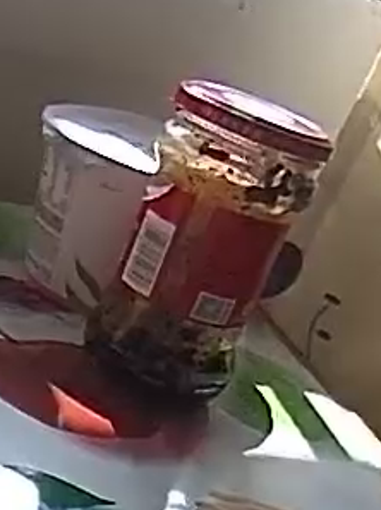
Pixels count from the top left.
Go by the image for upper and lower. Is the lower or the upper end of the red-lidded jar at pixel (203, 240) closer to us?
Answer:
upper
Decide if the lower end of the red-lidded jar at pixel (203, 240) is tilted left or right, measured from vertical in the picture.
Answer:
left
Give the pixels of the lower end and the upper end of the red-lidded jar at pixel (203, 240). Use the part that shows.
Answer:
(148, 385) and (259, 96)
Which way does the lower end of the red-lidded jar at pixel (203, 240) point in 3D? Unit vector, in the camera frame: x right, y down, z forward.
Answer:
[-0.33, 0.90, 0.28]
